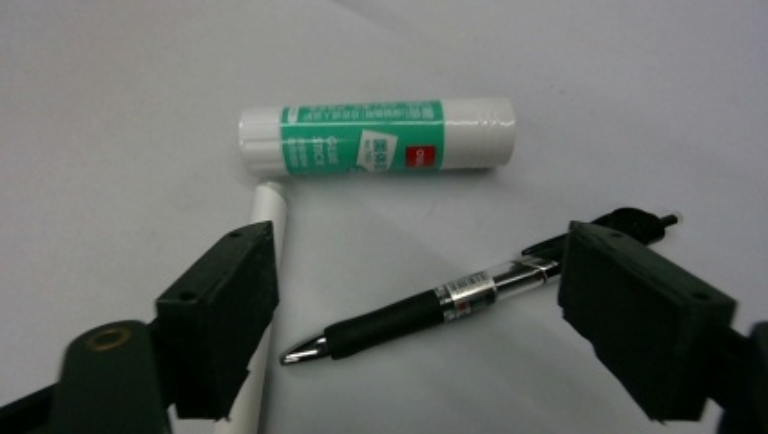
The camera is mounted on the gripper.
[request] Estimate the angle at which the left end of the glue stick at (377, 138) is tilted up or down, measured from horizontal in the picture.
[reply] down by 2 degrees
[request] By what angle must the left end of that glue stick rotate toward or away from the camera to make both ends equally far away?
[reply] turn it away from the camera by 1 degree
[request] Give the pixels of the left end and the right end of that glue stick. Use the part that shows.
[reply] (240, 144) and (513, 134)
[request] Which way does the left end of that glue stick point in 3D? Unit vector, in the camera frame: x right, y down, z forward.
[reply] (-1.00, 0.04, -0.03)
